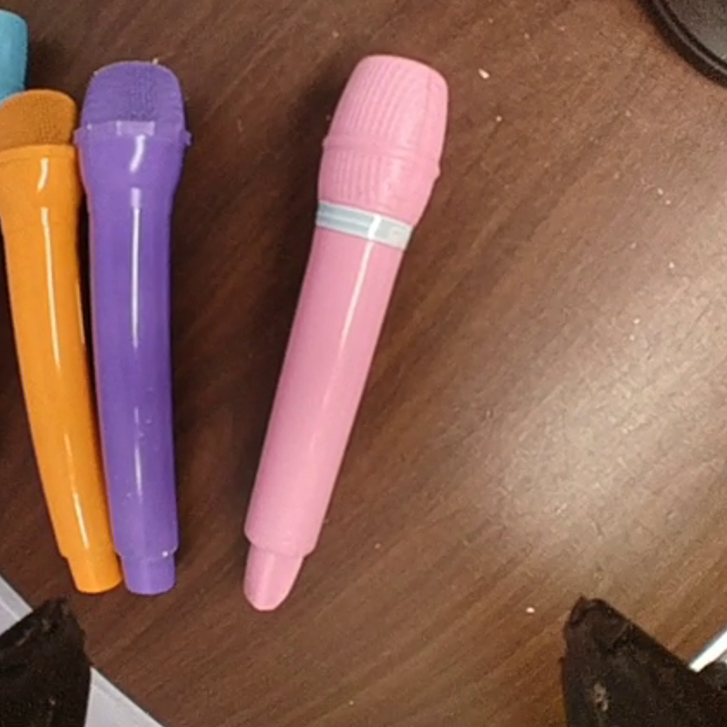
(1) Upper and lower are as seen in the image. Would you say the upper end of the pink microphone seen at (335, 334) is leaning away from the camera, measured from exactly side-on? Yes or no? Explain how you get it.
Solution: Ends: upper (407, 59); lower (260, 609)
Axis, lower to upper (right, down, forward): [0.27, -0.94, -0.22]
Result: No.
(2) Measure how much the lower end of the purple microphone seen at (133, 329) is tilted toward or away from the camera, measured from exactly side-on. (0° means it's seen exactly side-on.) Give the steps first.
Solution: Ends: lower (154, 594); upper (137, 63)
Axis, upper to lower (right, down, forward): [-0.04, 0.97, 0.23]
Result: 12° away.
